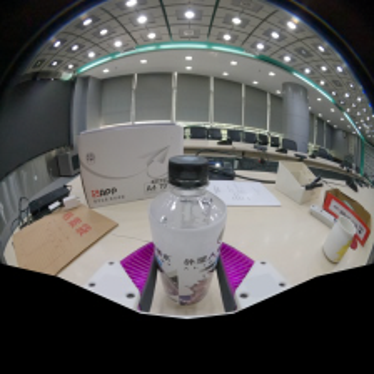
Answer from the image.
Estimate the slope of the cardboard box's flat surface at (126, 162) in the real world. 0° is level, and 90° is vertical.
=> 90 deg
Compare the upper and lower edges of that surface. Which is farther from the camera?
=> The lower edge
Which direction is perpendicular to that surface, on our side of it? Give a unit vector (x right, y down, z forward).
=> (0.43, 0.37, -0.82)
